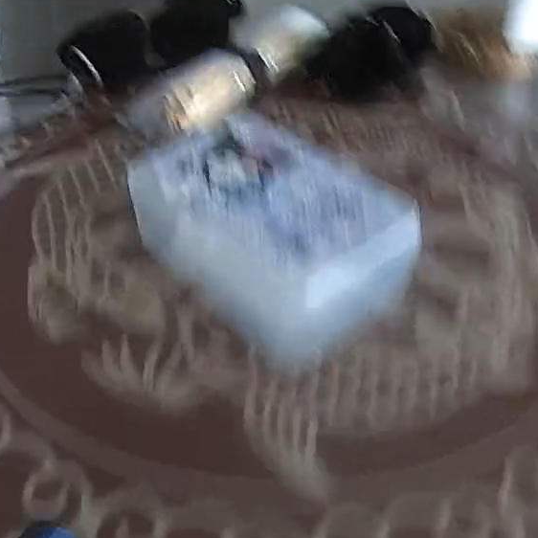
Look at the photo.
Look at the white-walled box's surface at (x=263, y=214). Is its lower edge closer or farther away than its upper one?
closer

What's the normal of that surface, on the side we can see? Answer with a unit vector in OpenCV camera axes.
(-0.01, -0.72, -0.69)

